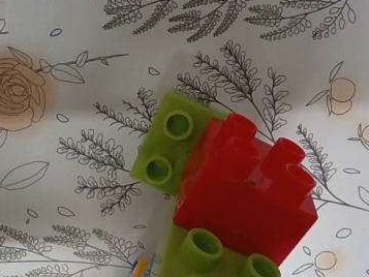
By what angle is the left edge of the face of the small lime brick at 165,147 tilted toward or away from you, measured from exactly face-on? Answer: 6° away
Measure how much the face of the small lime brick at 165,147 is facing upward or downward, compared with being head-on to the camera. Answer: 6° down
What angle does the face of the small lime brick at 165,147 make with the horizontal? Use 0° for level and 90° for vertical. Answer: 8°
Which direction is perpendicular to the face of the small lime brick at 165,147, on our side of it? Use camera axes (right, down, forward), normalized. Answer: (-0.07, 0.09, -0.99)
